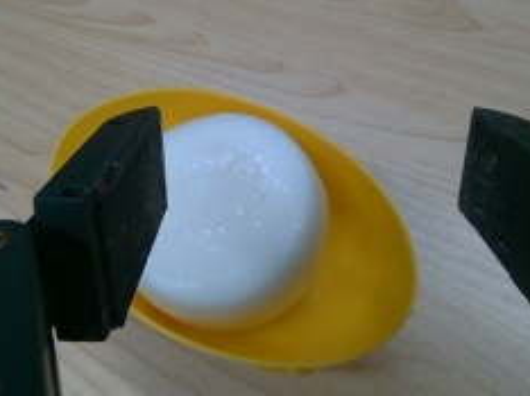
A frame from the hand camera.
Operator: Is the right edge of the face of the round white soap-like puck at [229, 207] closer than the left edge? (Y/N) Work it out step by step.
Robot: Normal (right, down, forward): x=-0.14, y=-0.38, z=-0.91
Result: Y
